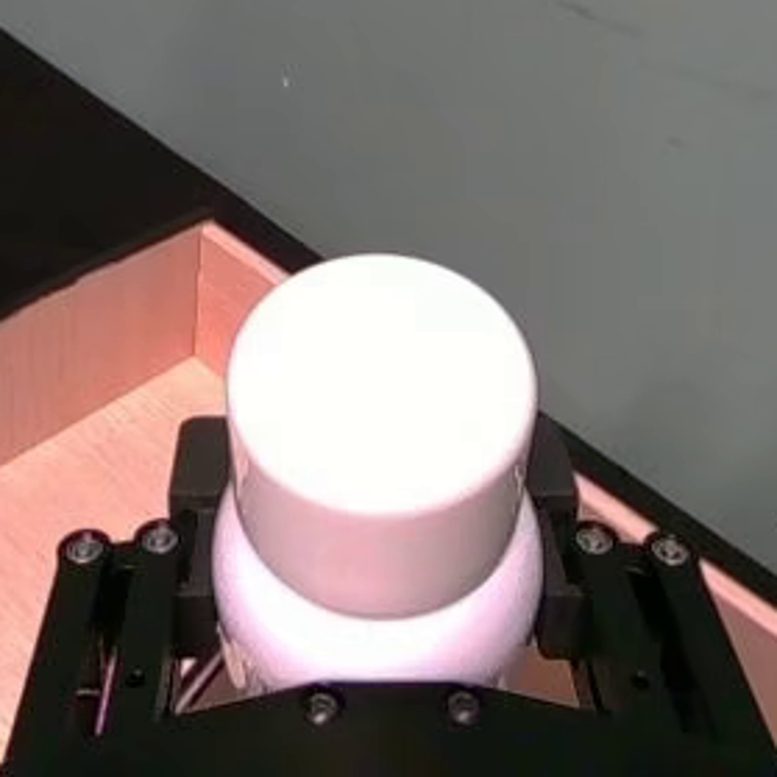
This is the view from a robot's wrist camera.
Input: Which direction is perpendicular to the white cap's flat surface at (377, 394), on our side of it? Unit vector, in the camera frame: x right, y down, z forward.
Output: x=0.00, y=-0.62, z=-0.79
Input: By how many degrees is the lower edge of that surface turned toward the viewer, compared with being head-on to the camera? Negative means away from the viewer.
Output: 38
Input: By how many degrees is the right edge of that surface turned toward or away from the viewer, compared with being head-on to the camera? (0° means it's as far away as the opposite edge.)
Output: 1° toward.
